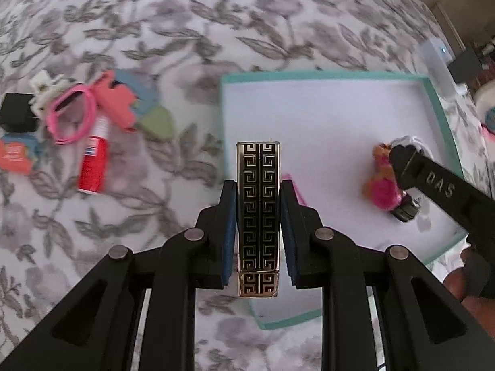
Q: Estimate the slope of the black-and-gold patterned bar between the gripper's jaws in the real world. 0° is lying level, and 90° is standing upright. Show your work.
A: Ends: upper (259, 141); lower (258, 297)
Axis, lower to upper (right, down, forward): [0.00, -0.99, -0.10]
Up: [0.14, -0.15, -0.98]
Result: 15 degrees
